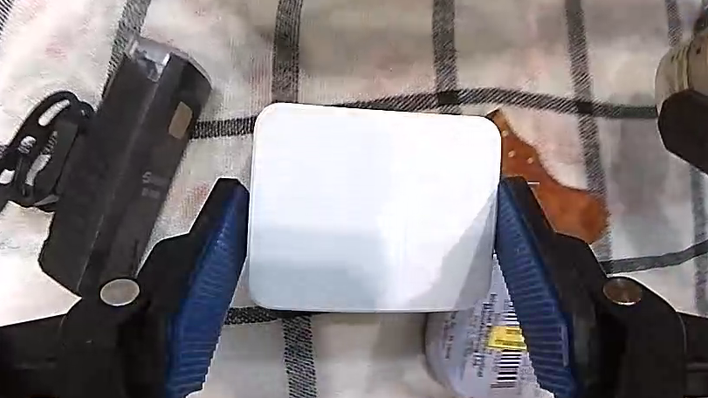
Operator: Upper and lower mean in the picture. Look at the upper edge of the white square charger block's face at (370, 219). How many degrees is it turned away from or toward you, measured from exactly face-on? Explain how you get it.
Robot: Normal (right, down, forward): (0.12, 0.16, -0.98)
Result: toward me by 12 degrees
